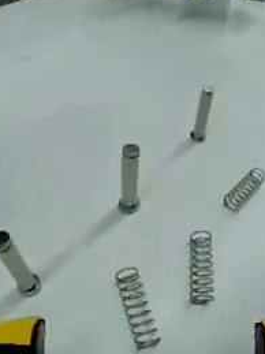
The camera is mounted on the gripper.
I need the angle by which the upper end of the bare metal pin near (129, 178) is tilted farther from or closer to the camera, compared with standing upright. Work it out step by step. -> Ends: upper (130, 144); lower (130, 212)
Axis, lower to upper (right, down, forward): (0.01, -0.69, -0.72)
Up: (0.02, -0.70, -0.71)
Result: 1 degree closer
